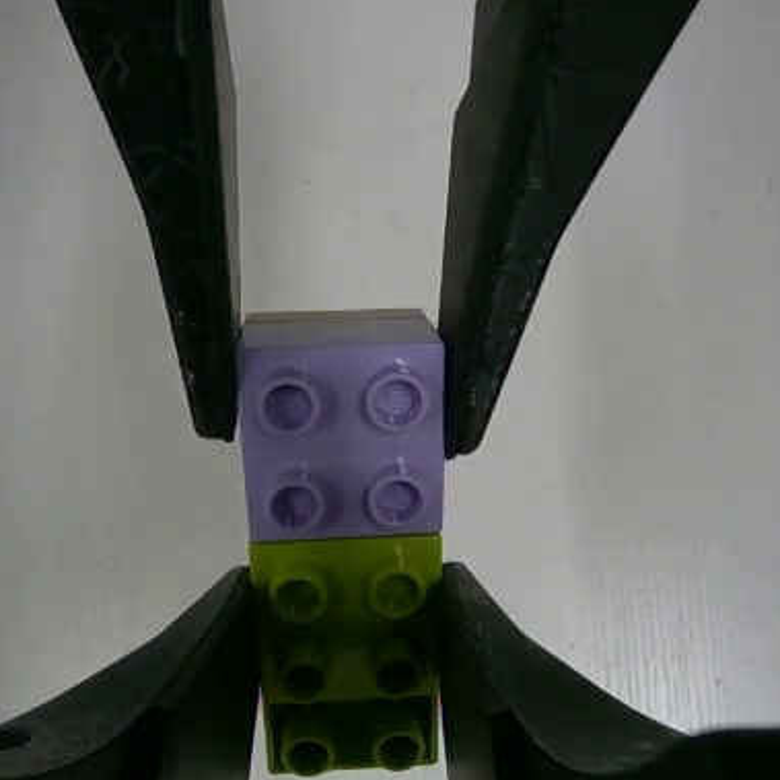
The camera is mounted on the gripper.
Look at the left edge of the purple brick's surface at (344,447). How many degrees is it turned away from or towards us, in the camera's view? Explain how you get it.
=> Normal (right, down, forward): [0.09, 0.23, -0.97]
Result: 2 deg towards
